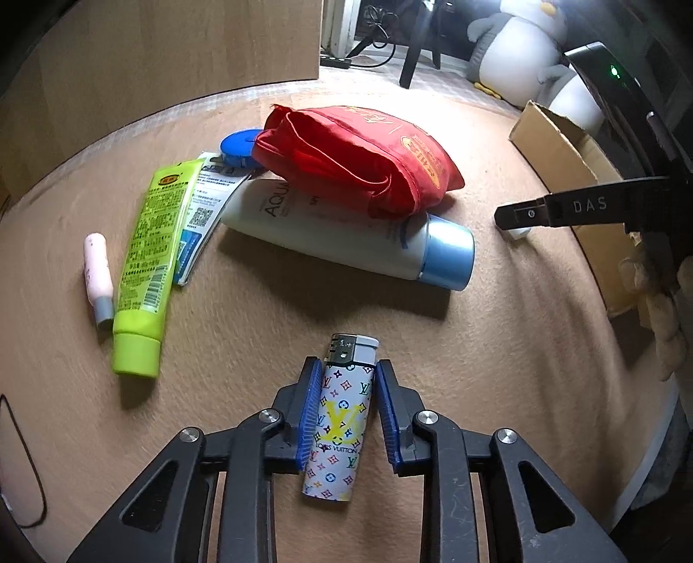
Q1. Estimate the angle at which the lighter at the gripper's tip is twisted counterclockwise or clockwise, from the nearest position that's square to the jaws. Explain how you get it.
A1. Ends: upper (356,334); lower (325,499)
Axis, lower to upper (right, down, forward): [0.18, -0.88, 0.43]
Fingers: [-0.01, -0.22, 0.98]
Result: CW by 13 degrees

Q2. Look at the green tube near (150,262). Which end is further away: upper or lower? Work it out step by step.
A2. Ends: upper (183,152); lower (139,376)
Axis, lower to upper (right, down, forward): [-0.18, -0.88, 0.43]
Result: upper

